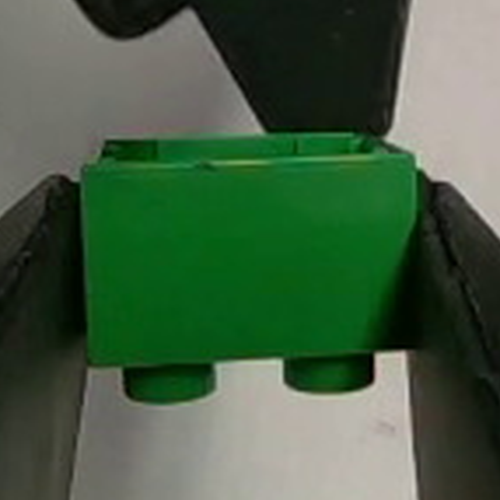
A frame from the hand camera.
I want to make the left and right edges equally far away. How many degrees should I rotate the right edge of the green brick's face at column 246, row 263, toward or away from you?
Turn it toward me by 6°
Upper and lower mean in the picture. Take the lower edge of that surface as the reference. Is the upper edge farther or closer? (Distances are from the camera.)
Closer
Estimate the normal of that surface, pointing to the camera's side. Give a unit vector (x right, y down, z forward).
x=0.10, y=0.13, z=-0.99
